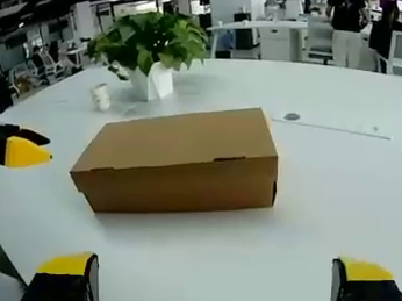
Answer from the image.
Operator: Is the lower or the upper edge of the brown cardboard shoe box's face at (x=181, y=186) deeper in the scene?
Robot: The lower edge
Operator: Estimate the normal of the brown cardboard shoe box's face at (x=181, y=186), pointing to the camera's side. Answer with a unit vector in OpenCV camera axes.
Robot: (-0.07, 0.55, -0.83)
